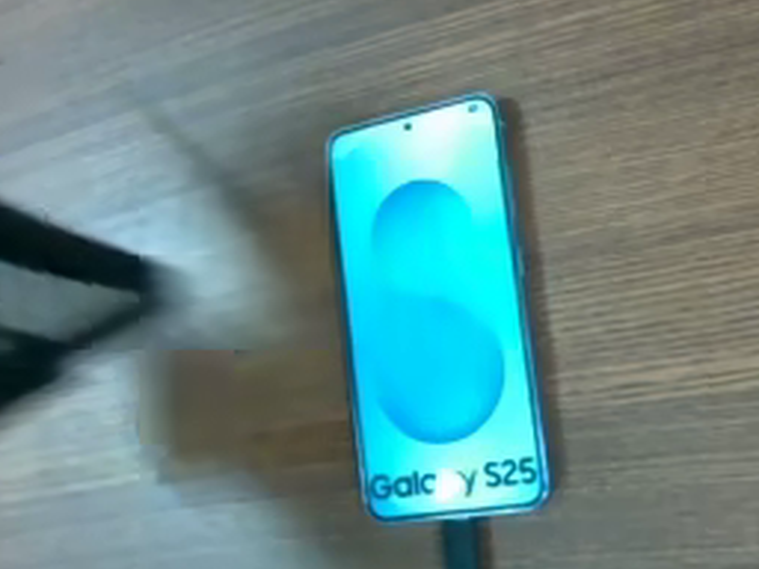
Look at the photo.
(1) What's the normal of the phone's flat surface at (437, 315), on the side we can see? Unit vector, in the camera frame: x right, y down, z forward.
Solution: [-0.46, -0.08, -0.88]
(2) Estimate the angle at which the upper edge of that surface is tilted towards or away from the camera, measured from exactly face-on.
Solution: 3° away
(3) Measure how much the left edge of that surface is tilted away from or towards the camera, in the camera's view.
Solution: 24° away
